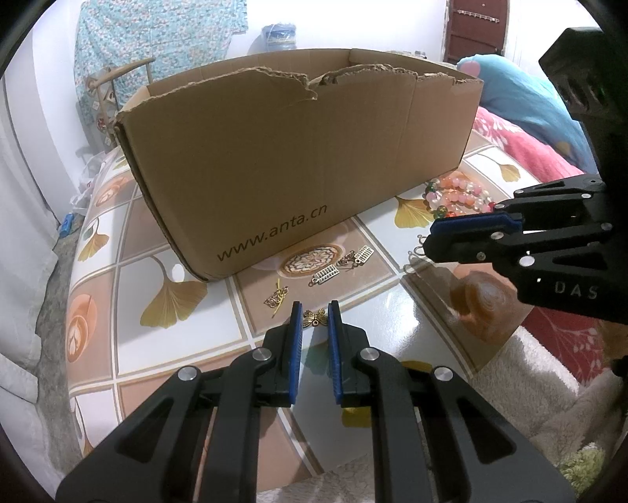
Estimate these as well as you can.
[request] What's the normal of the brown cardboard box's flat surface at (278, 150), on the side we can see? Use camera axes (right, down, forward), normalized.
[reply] x=0.54, y=0.67, z=-0.51
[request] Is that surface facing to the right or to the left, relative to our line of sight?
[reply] To the right
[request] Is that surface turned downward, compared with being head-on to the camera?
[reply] Yes
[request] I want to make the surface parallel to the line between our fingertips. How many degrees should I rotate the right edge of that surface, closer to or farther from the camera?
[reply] Turn it closer to the camera by 33°
